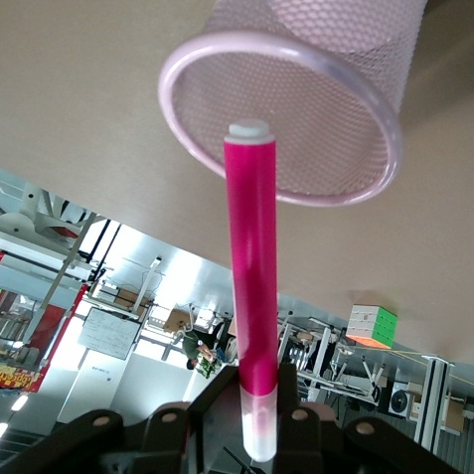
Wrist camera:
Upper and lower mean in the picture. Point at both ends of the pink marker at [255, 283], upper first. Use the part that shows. [248, 119] and [263, 461]
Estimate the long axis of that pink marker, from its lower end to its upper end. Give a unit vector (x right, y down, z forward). [-0.06, -0.89, -0.45]
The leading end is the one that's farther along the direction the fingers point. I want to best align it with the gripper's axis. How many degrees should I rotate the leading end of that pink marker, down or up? turn it 68° up
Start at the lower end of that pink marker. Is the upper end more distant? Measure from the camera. no
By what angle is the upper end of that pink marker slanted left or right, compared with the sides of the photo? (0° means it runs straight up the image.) 3° left
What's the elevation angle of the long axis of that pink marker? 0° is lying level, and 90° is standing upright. 40°
